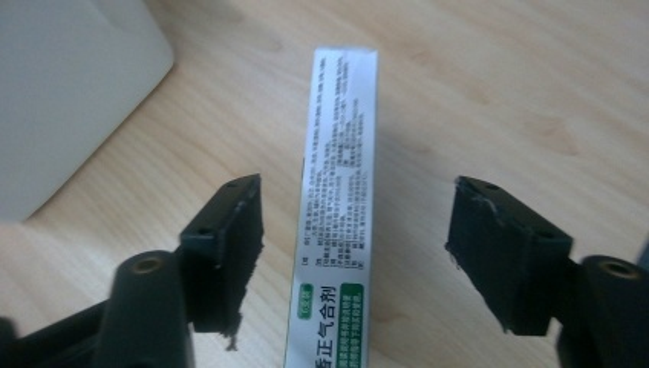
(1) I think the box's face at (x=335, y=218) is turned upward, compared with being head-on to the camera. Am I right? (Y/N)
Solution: Y
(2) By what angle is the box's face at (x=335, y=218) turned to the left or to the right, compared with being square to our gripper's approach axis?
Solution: Left by 2 deg
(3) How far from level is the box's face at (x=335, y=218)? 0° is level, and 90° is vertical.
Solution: 1 deg
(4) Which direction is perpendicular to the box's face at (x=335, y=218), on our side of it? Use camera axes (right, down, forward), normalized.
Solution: x=-0.02, y=-0.27, z=-0.96
